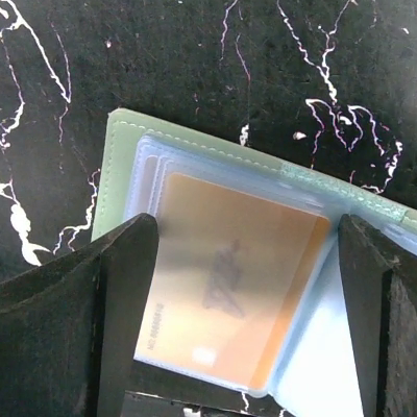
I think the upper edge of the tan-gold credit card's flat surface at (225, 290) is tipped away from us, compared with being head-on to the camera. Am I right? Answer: Nope.
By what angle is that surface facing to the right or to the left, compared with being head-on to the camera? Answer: 14° left.
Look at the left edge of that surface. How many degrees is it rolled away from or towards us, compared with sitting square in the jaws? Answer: 8° away.
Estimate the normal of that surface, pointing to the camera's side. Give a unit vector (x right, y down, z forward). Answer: x=-0.24, y=0.44, z=-0.87
